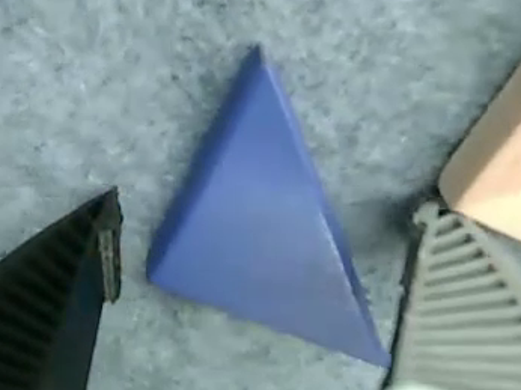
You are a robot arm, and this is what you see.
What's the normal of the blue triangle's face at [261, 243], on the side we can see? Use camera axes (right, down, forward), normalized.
[0.04, 0.52, -0.85]
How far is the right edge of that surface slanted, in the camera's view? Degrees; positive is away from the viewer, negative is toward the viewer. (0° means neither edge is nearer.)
2
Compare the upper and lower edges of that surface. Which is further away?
The lower edge.
